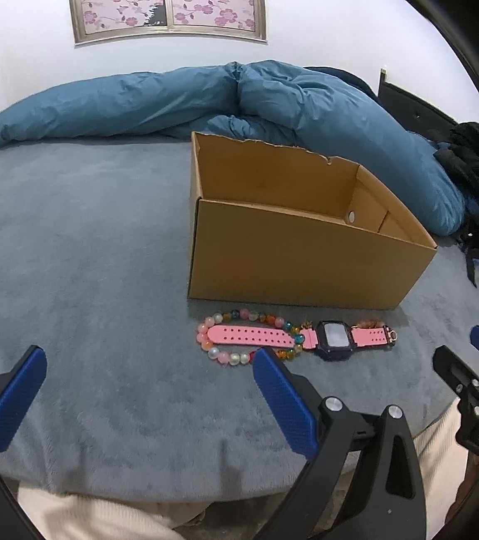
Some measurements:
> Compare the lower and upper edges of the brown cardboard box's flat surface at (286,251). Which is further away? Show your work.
Normal (right, down, forward): x=0.09, y=0.72, z=-0.69
Result: The lower edge.
